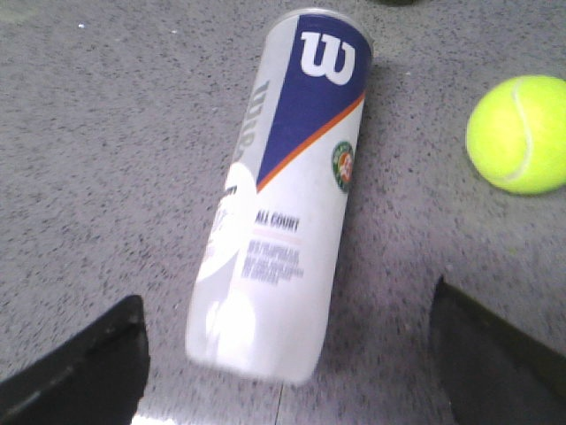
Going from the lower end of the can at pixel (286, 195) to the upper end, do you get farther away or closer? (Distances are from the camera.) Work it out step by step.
Ends: upper (331, 11); lower (243, 375)
Axis, lower to upper (right, down, forward): x=0.22, y=-0.93, z=0.30
Result: Farther away
